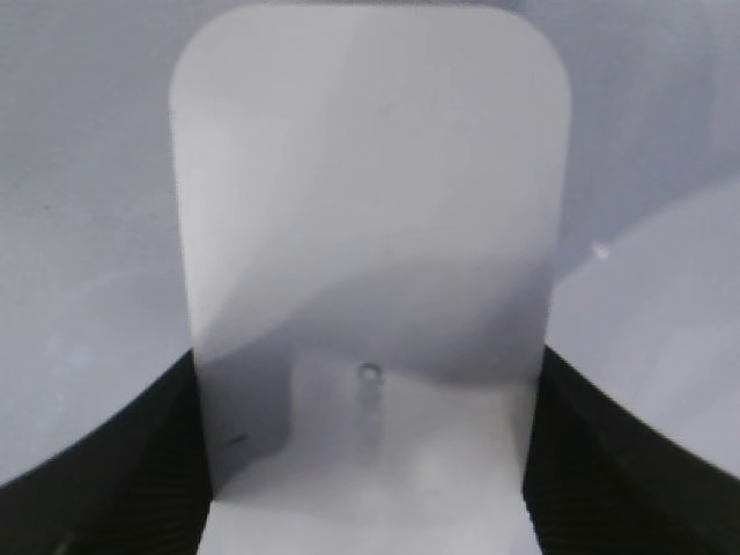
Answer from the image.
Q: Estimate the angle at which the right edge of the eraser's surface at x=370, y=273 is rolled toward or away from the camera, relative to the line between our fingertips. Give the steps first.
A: Normal (right, down, forward): (0.01, 0.35, -0.94)
Line between the fingertips: (1.00, -0.01, 0.02)
Result: toward by 1 degree
